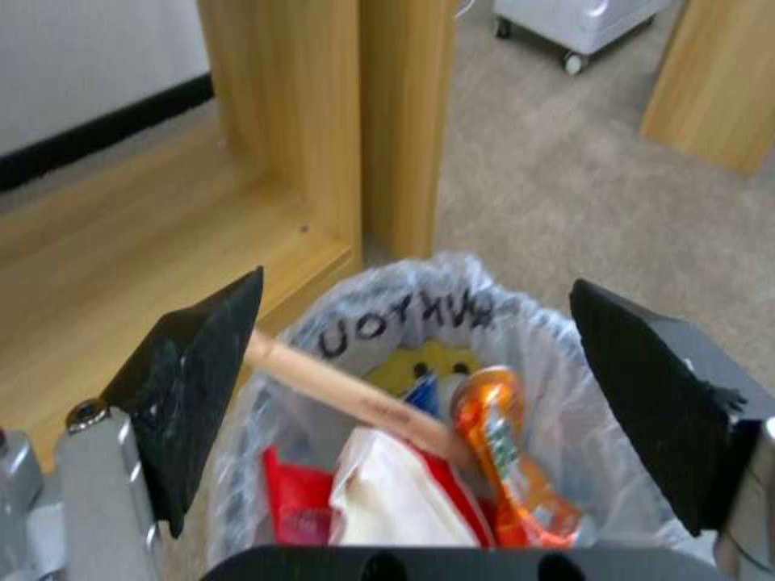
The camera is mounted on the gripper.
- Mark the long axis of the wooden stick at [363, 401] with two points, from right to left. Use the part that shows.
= [479, 458] and [247, 345]
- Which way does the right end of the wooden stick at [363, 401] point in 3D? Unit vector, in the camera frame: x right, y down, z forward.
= x=0.88, y=0.39, z=0.28
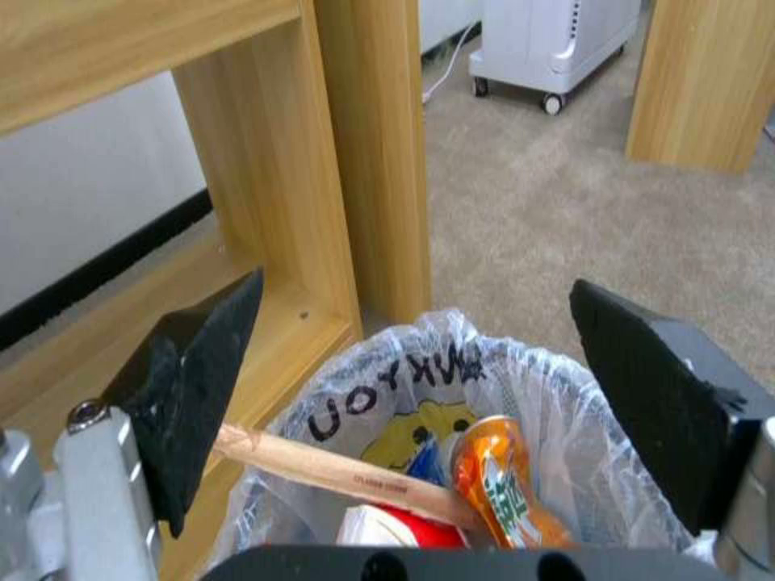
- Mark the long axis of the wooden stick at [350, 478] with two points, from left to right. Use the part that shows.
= [215, 438] and [484, 516]
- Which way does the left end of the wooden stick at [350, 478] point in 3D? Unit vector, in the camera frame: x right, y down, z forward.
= x=-0.94, y=-0.28, z=-0.21
